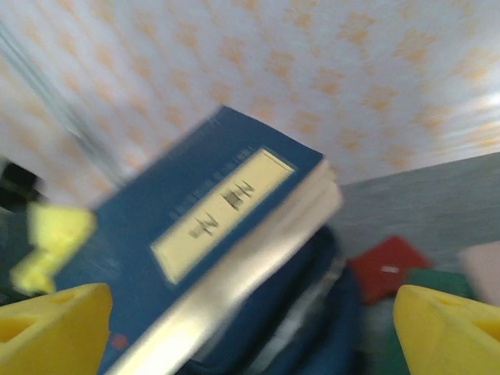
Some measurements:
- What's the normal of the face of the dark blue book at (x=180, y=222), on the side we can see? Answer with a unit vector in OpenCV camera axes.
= [-0.42, -0.55, -0.73]
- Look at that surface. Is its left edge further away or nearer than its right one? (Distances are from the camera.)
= further away
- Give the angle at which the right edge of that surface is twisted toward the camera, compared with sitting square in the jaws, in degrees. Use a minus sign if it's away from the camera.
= 24
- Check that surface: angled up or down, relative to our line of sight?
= up
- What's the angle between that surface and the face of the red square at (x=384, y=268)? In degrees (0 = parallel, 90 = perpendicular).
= 20 degrees
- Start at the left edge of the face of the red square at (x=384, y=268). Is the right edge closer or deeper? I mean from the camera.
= closer
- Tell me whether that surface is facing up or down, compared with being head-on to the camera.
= up
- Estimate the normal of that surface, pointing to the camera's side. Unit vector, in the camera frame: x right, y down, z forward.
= [-0.48, -0.75, -0.46]
